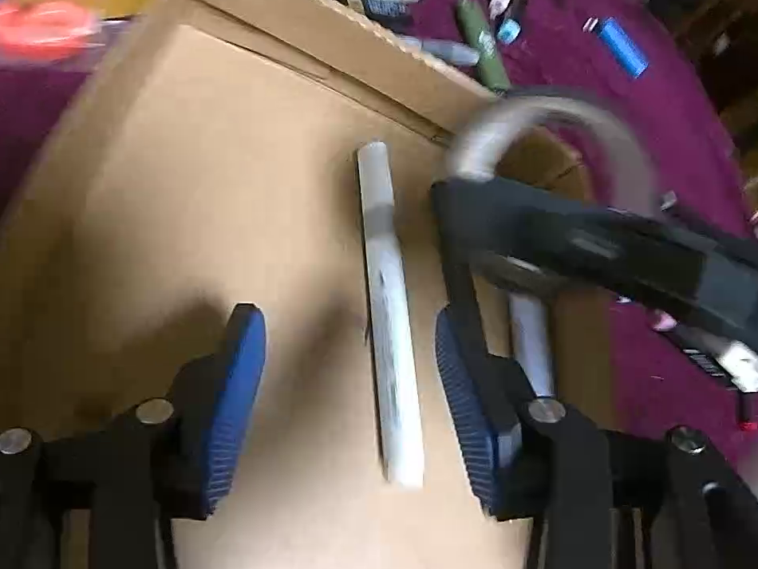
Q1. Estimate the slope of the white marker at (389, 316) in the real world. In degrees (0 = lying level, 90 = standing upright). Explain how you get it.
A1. Ends: upper (371, 142); lower (405, 489)
Axis, lower to upper (right, down, forward): [-0.09, -0.95, 0.29]
Up: [0.52, -0.31, -0.80]
Result: 1 degree.

